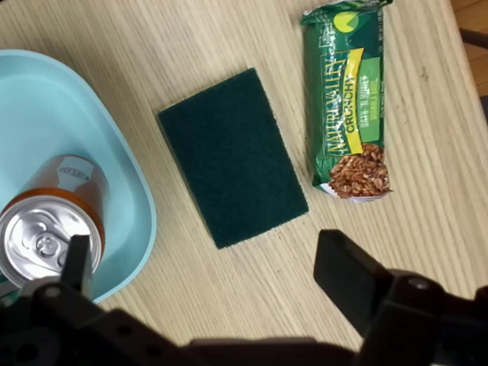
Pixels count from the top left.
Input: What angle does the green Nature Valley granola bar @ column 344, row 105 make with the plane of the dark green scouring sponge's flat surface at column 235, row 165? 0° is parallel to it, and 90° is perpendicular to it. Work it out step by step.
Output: Ends: lower column 348, row 201; upper column 340, row 1
Axis, upper to lower (right, down, forward): x=0.11, y=0.95, z=0.29
Other normal: x=0.25, y=0.23, z=-0.94
Result: 1°.
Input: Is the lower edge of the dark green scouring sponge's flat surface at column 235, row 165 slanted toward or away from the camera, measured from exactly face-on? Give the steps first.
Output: Normal (right, down, forward): x=0.25, y=0.23, z=-0.94
Result: Away from the camera.
